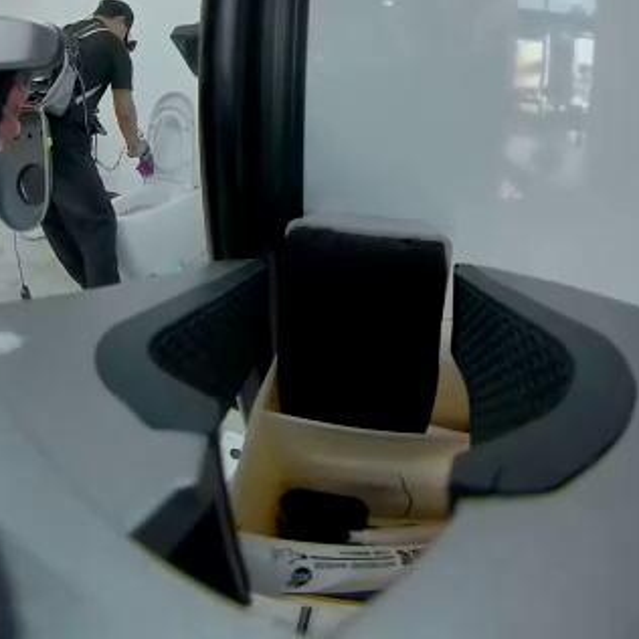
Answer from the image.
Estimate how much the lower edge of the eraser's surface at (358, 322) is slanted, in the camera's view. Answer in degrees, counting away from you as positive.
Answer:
20
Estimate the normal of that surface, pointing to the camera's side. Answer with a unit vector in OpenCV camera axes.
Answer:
[-0.14, 0.33, -0.93]
